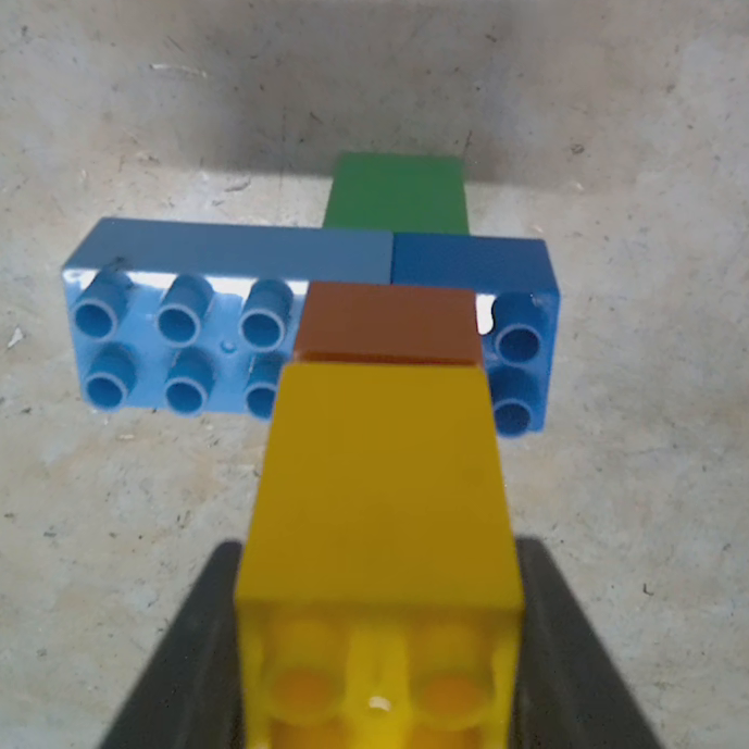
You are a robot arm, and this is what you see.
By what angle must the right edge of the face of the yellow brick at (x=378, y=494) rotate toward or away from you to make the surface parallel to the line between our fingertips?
Turn it 1° toward me
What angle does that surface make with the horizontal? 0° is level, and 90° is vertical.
89°
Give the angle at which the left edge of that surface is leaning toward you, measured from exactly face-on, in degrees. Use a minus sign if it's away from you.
2
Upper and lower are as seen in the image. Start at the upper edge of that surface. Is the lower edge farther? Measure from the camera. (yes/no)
No
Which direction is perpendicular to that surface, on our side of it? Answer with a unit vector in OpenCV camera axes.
x=0.02, y=-0.76, z=-0.65
